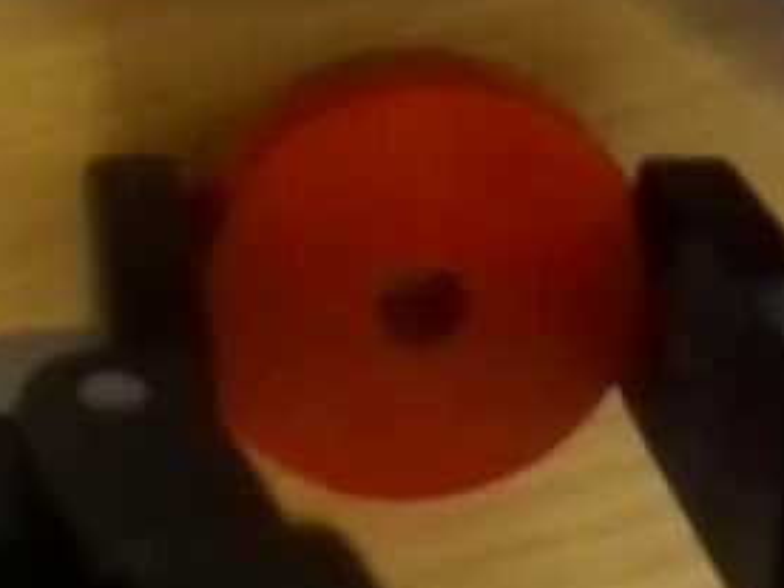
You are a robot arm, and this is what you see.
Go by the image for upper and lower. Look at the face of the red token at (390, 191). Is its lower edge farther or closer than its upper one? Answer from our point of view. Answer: Farther
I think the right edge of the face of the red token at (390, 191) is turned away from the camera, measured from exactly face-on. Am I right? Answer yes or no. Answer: Yes
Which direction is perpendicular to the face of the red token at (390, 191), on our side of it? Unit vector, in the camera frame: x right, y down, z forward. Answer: (0.20, 0.40, -0.89)
